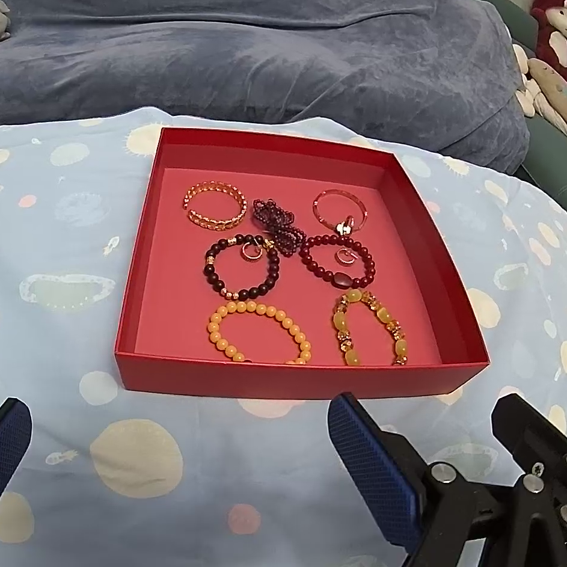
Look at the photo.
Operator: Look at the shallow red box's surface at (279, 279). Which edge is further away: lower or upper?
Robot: The upper edge
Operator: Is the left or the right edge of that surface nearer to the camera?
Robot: The left edge
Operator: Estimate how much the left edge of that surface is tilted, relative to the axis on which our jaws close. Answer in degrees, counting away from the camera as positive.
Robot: 1
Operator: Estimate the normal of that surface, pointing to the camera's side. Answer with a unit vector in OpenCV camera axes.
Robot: [0.23, -0.62, -0.75]
